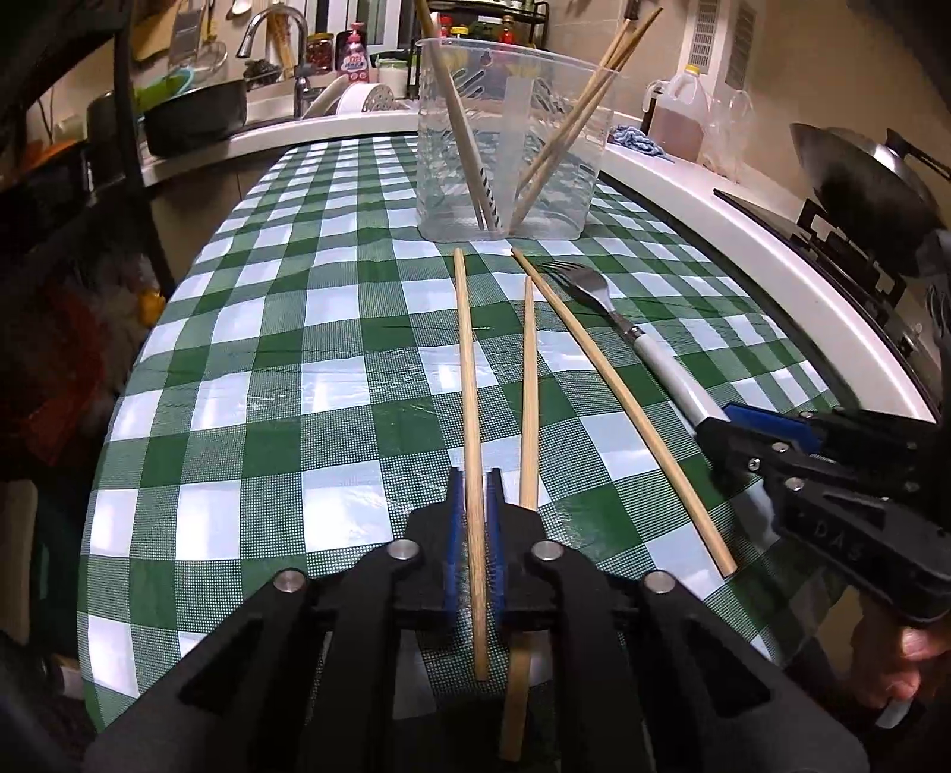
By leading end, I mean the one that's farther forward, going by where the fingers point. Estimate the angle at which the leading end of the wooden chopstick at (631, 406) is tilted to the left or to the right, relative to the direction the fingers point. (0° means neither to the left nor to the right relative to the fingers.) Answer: To the left by 21°.
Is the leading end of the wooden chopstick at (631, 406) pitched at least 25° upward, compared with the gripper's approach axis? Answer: Yes.
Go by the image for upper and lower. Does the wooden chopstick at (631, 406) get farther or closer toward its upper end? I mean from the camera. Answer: Farther.
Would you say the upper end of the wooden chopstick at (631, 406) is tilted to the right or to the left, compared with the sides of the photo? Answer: To the left.
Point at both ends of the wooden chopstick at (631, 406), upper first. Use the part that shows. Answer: (511, 249) and (730, 575)
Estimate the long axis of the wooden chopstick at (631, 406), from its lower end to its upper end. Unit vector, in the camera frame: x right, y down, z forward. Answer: x=-0.31, y=-0.72, z=0.61
